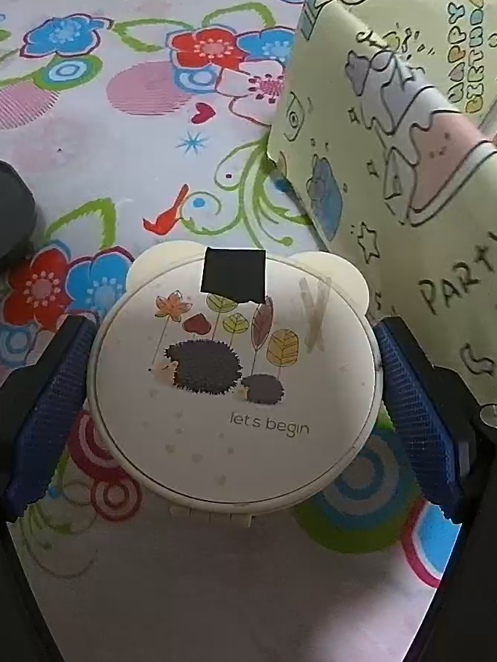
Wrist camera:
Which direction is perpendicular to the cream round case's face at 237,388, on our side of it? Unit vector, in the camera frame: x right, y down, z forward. (-0.01, -0.50, -0.87)
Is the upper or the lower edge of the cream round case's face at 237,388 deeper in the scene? The upper edge
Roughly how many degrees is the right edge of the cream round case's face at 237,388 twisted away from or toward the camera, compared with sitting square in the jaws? 2° toward the camera
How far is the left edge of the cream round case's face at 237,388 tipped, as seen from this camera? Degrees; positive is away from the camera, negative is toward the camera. 2
